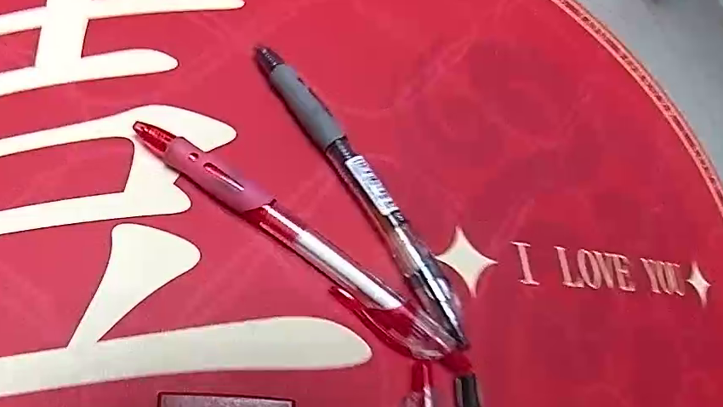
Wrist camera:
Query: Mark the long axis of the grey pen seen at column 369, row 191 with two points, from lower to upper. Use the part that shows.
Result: column 467, row 346 and column 256, row 47
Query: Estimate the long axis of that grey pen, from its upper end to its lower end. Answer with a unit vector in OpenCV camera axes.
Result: (0.55, 0.81, -0.20)
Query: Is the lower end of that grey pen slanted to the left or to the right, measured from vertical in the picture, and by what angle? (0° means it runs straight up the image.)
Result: right by 35°
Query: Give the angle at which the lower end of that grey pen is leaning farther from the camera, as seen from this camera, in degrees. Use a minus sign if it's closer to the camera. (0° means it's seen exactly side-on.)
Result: -14
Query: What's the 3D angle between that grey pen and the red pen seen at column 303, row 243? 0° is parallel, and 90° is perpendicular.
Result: 22°
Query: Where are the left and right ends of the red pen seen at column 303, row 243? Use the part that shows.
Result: column 135, row 121 and column 462, row 378
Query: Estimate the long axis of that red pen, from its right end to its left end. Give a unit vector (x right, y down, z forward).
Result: (-0.78, -0.63, -0.04)
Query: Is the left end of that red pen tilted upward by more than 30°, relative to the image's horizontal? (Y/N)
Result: Y
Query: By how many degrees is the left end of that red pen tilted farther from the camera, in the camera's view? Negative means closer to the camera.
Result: 0
